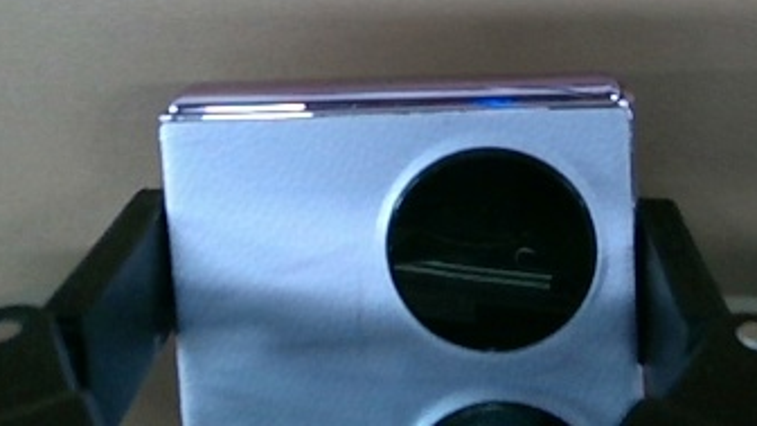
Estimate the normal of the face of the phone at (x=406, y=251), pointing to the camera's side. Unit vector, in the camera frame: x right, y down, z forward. (-0.13, 0.35, -0.93)
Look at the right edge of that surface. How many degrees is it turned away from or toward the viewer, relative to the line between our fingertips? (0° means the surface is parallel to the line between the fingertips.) toward by 2°
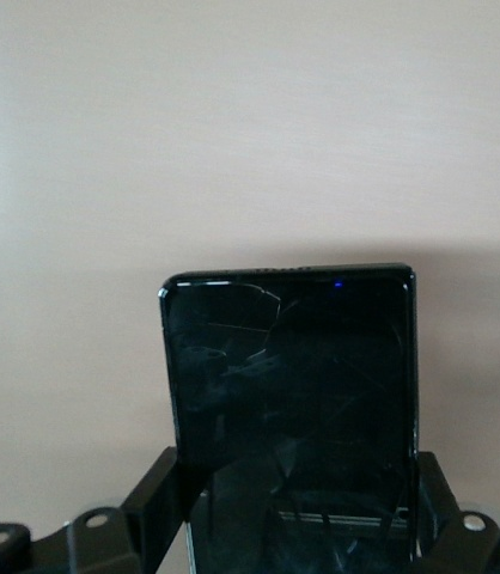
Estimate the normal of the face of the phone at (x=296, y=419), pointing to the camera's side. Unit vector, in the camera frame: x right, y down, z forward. (-0.24, 0.13, -0.96)
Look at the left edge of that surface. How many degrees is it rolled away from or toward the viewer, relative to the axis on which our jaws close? away by 4°
